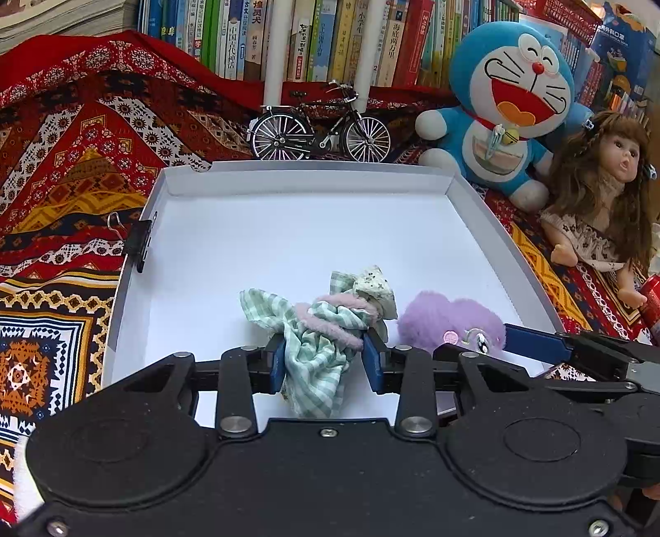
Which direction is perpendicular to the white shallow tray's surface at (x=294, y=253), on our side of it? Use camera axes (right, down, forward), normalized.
x=0.16, y=-0.64, z=-0.75
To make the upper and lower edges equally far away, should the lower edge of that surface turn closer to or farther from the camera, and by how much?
Turn it farther from the camera by 43°
